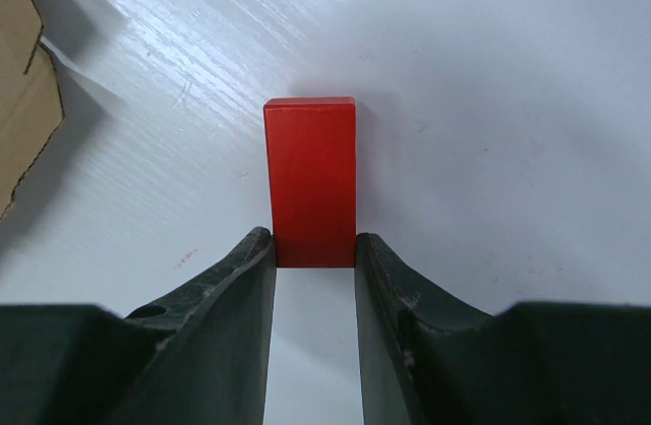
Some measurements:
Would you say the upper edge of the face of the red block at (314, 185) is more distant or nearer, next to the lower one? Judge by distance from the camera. nearer
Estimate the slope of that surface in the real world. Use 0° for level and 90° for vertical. 4°
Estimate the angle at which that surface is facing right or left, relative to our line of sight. left by 3°
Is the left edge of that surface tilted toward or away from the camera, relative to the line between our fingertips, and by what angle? away from the camera by 2°
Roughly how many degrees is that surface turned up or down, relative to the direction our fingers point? up by 28°
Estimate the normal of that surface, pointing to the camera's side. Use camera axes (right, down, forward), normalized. [-0.03, 0.43, -0.90]
